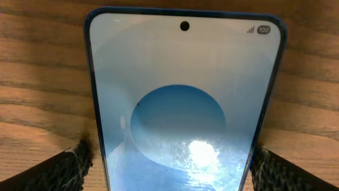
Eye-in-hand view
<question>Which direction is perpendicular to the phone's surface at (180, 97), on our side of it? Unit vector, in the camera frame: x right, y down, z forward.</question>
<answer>[0.00, 0.37, -0.93]</answer>
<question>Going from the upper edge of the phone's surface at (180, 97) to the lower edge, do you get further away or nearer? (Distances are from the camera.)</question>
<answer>further away</answer>
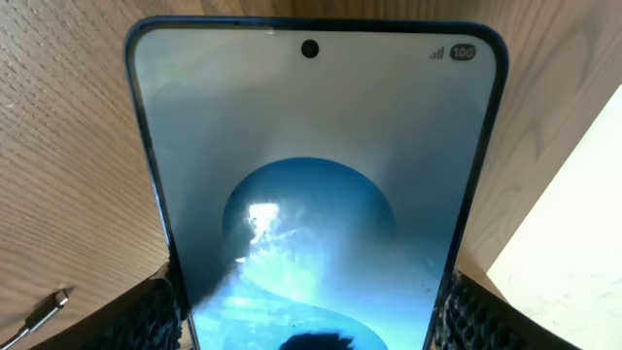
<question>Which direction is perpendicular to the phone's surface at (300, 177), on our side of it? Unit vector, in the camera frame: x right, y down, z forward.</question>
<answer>[-0.07, 0.44, -0.89]</answer>
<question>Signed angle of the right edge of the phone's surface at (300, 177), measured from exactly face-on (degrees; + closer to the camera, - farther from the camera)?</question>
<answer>6</answer>
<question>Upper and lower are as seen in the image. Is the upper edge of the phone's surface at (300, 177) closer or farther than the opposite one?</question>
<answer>closer</answer>
